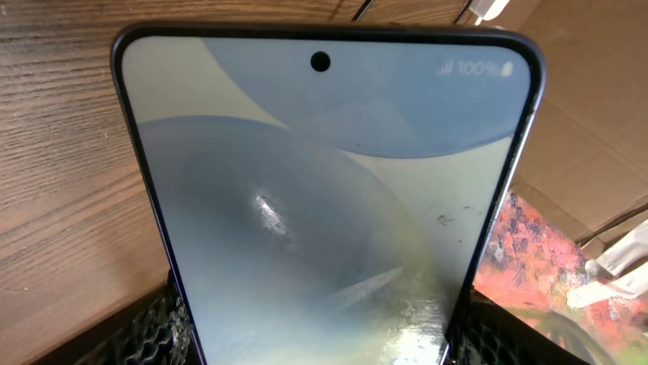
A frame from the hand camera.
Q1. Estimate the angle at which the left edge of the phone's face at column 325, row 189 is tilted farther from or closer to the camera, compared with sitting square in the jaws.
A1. 1 degree farther from the camera

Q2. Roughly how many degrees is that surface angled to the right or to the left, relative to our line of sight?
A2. 1 degree to the left

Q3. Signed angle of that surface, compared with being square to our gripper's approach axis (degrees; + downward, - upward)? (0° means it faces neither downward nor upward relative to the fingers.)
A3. 4

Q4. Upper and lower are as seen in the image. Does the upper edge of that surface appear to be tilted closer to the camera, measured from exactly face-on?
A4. Yes

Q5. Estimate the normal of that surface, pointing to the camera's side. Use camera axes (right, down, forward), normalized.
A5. [-0.02, 0.50, -0.87]

